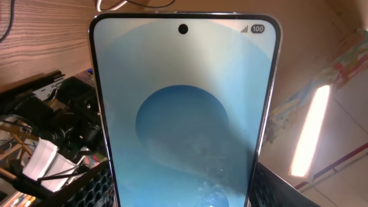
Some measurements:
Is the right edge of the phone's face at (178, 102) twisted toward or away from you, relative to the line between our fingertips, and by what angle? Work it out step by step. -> Normal (right, down, forward): (-0.01, 0.33, -0.94)
Line between the fingertips: (1.00, 0.01, 0.00)
Result: 0°.
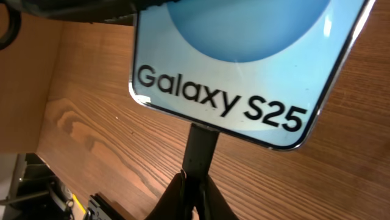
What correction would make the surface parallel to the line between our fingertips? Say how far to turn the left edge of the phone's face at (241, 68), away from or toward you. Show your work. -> Normal (right, down, forward): (-0.42, 0.16, -0.89)
Line between the fingertips: (1.00, 0.01, 0.00)
Result: Turn it 25° toward me.
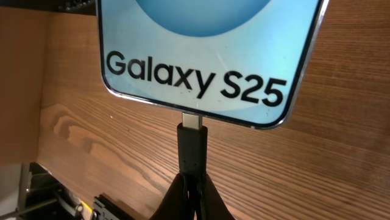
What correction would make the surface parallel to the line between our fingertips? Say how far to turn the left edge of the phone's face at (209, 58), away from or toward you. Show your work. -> Normal (right, down, forward): (-0.31, 0.29, -0.90)
Line between the fingertips: (1.00, 0.01, 0.00)
Result: Turn it 18° toward me.
